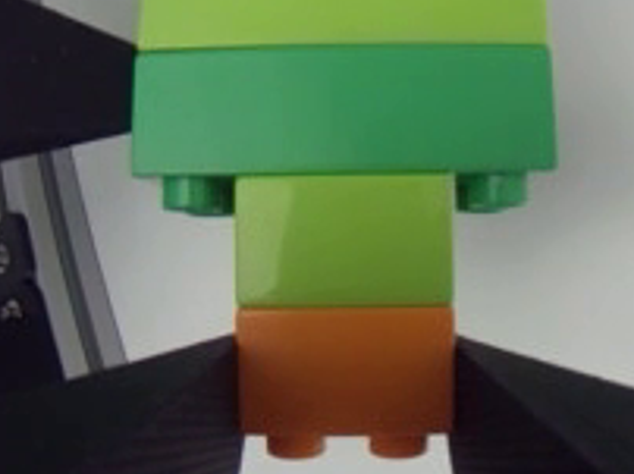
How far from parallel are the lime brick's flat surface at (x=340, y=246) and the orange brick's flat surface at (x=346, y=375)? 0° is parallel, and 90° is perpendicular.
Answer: 4 deg
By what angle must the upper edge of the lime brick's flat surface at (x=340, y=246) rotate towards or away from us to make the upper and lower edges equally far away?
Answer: 0 deg
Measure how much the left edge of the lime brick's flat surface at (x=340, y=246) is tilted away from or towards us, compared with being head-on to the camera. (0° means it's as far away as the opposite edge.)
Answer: 3 deg away from us
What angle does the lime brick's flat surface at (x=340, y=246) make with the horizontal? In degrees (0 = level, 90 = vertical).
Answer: 32 deg
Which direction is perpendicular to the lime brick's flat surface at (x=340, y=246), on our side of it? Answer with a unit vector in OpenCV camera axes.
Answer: x=-0.08, y=-0.01, z=-1.00
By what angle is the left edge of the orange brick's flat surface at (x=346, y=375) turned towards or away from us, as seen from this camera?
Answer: 3 deg away from us
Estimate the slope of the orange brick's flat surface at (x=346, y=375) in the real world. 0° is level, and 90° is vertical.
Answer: 32 deg
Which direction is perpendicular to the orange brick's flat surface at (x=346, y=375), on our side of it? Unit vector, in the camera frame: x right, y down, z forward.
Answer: x=-0.09, y=0.07, z=-0.99
